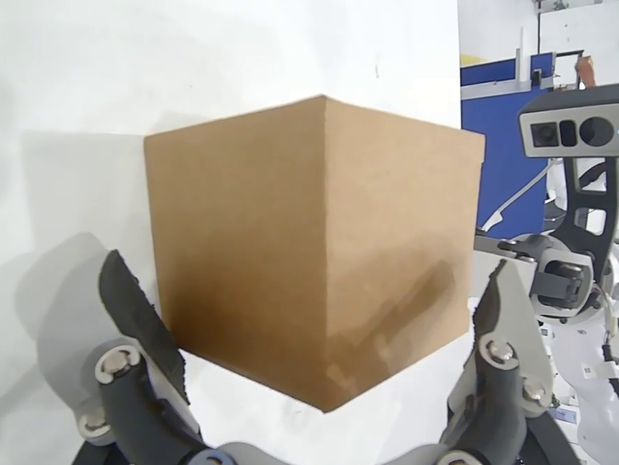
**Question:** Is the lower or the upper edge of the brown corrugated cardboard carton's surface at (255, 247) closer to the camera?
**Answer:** upper

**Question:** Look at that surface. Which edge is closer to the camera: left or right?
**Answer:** right

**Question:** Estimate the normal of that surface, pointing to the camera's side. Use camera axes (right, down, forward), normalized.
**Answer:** x=-0.57, y=0.10, z=-0.81

